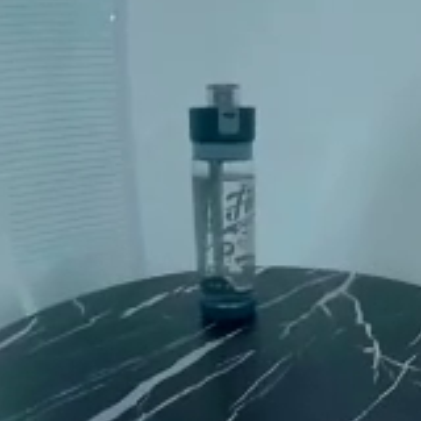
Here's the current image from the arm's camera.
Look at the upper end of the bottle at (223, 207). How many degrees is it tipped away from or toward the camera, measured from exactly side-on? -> toward the camera by 14 deg
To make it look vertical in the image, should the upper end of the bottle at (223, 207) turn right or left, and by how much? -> turn it right by 2 deg
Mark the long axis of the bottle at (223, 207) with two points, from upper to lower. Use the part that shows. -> (221, 85) and (228, 323)
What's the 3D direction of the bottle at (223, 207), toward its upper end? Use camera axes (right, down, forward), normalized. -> [-0.04, -0.97, -0.23]
